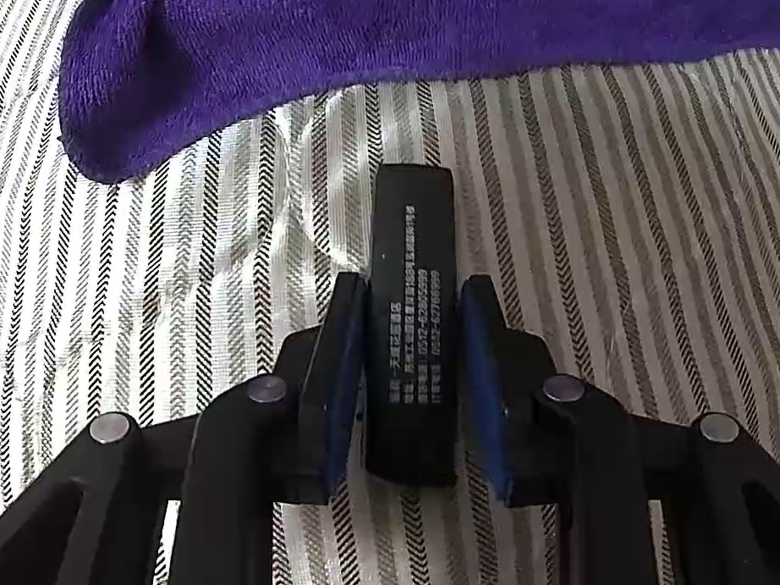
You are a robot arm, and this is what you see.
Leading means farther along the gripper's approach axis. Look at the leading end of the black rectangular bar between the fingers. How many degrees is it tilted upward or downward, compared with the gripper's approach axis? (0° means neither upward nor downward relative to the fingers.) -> up by 47°
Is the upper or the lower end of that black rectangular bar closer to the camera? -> lower
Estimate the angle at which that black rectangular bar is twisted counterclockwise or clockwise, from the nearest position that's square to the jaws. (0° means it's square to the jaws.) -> CCW by 1°
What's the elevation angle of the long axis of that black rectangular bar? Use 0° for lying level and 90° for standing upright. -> 1°
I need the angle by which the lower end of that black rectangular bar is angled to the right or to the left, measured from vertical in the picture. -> 0°
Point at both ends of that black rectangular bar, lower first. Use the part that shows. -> (412, 488) and (410, 163)
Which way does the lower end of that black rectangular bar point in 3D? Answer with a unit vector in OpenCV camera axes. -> [-0.01, 0.98, -0.22]
